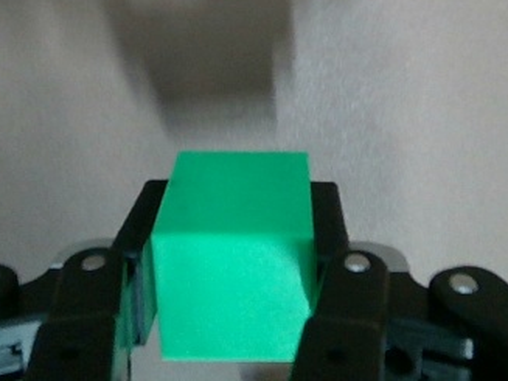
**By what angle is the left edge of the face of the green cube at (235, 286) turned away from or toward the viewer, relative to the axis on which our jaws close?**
0°

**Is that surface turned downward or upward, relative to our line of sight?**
downward

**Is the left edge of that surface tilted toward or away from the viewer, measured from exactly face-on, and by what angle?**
4° away from the viewer

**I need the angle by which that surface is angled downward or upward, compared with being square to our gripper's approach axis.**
7° downward

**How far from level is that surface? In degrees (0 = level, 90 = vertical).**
14°

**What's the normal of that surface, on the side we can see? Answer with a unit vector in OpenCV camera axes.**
(-0.03, 0.47, -0.88)

